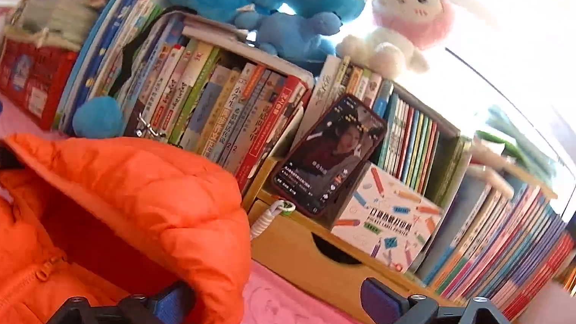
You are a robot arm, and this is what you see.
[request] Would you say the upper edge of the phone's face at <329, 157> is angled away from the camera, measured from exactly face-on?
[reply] Yes.
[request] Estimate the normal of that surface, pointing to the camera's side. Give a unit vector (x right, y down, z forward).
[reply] [0.05, -0.22, -0.97]
